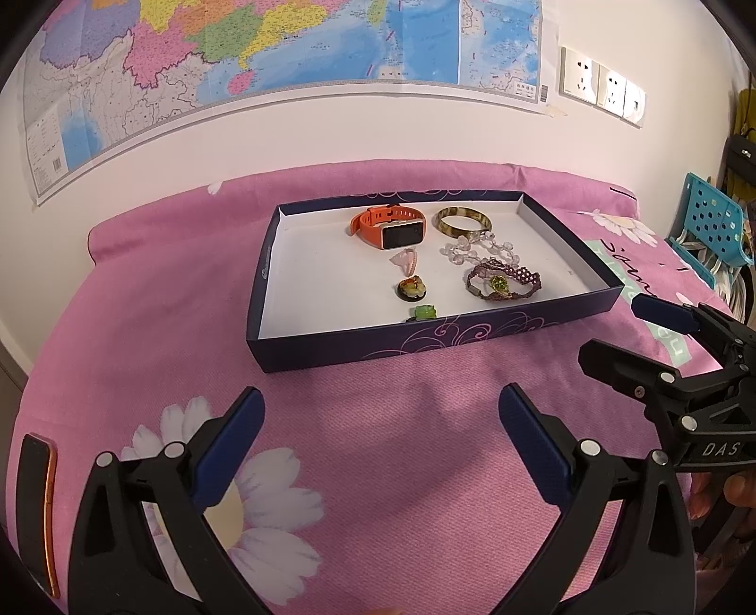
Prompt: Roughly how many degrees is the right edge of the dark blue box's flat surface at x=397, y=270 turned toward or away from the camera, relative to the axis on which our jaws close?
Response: 1 deg toward.

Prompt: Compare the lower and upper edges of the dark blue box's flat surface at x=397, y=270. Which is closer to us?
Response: Lower.

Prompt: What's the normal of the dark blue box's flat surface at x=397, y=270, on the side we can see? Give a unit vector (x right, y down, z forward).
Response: (0.00, -0.70, -0.71)

